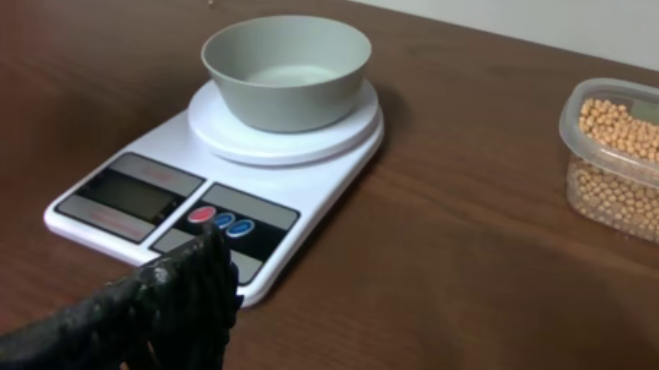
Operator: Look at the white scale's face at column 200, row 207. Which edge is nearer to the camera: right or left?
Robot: the right edge
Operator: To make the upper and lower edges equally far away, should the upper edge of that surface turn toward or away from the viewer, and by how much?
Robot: turn it toward the viewer by 43°
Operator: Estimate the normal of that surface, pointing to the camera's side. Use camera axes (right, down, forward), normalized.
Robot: x=-0.11, y=-0.68, z=-0.72
